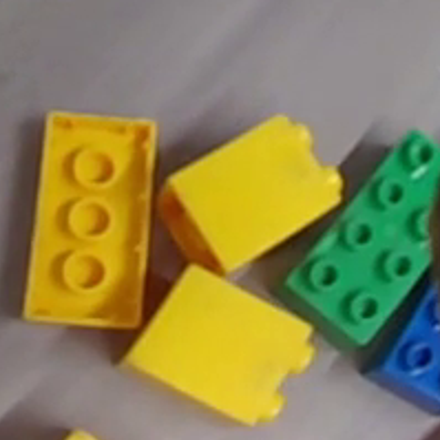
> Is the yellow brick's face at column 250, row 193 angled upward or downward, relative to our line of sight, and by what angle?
Up by 15°.
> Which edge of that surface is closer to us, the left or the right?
Left.
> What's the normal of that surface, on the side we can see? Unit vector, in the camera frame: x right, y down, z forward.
[0.18, -0.23, -0.96]
